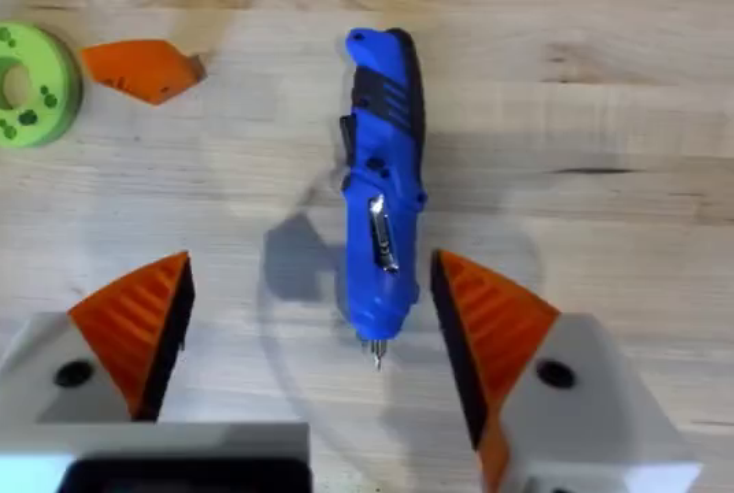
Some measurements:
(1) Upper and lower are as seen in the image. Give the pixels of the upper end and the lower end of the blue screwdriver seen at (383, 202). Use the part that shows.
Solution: (392, 28) and (373, 368)
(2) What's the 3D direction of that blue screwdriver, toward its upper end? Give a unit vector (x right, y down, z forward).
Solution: [0.05, -1.00, -0.07]
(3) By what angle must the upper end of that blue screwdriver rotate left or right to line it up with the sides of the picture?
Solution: turn it left by 3 degrees
